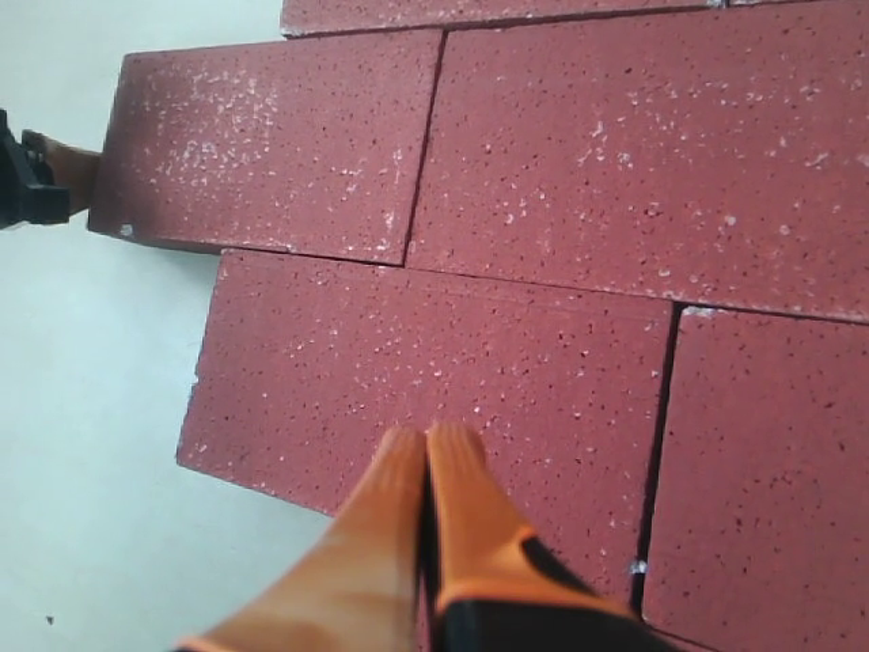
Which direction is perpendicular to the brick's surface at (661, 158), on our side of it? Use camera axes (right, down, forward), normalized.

x=-0.46, y=-0.12, z=-0.88

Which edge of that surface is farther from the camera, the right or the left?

the left edge

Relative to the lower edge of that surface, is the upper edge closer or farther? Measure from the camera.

farther

